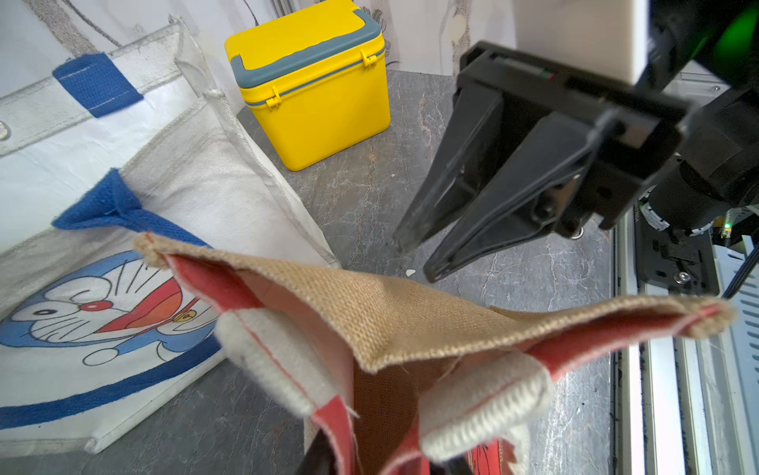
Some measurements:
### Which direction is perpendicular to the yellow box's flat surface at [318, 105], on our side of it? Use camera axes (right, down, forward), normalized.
[0.42, 0.70, -0.57]

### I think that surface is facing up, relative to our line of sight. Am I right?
nope

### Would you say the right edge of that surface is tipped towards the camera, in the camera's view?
nope

